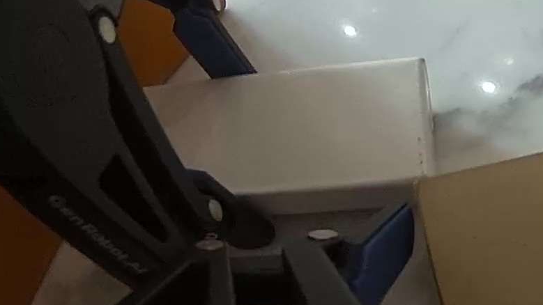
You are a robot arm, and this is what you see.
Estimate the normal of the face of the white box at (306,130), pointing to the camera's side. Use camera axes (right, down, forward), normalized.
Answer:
x=-0.35, y=-0.55, z=-0.76
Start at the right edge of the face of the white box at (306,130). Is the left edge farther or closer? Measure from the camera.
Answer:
Farther.
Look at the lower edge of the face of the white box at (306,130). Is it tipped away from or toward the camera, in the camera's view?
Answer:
Toward.
